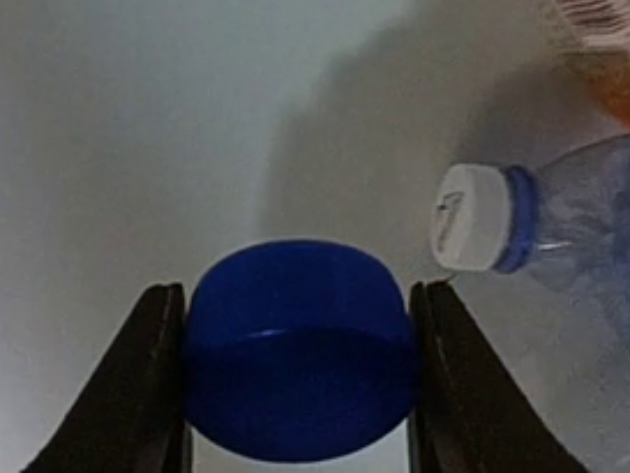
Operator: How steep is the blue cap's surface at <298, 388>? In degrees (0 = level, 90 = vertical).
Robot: 21°
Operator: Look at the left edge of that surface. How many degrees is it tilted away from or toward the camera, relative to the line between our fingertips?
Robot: Toward the camera by 1°
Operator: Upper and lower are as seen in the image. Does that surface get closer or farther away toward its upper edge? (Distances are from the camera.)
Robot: Closer
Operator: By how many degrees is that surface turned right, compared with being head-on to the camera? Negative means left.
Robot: 3
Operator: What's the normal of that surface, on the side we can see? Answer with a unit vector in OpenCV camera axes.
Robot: (0.05, 0.55, -0.83)
